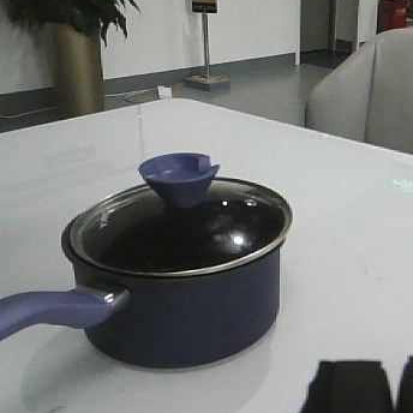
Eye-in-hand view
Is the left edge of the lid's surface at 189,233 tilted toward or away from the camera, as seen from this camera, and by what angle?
Away by 4°

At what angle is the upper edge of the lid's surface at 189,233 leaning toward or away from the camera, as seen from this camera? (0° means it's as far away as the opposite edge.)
Away by 61°

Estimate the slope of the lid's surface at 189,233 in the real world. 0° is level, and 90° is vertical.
4°

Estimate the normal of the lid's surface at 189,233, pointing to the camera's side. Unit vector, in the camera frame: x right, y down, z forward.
x=-0.02, y=-0.89, z=-0.45

